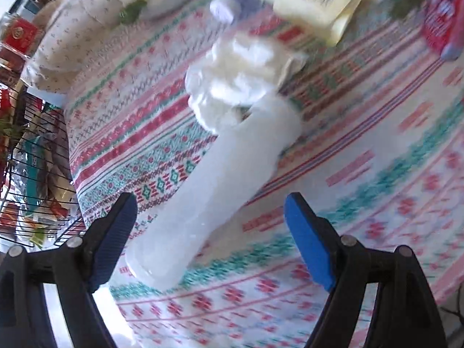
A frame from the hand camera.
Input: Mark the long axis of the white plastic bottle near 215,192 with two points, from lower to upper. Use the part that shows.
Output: 137,278 and 288,101
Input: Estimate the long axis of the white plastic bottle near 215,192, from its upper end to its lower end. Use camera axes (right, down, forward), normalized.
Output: x=-0.63, y=0.77, z=-0.09
